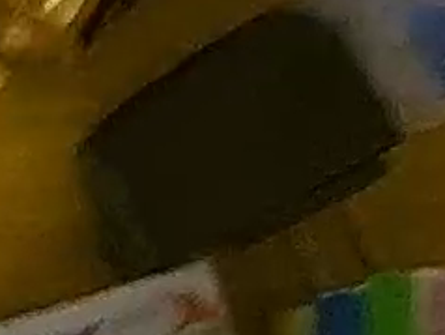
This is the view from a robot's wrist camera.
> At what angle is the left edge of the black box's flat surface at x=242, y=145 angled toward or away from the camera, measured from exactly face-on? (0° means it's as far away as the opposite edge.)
Toward the camera by 16°.
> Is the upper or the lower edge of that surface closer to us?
The lower edge.
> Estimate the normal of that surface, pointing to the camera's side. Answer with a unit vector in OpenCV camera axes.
[0.26, -0.21, -0.94]
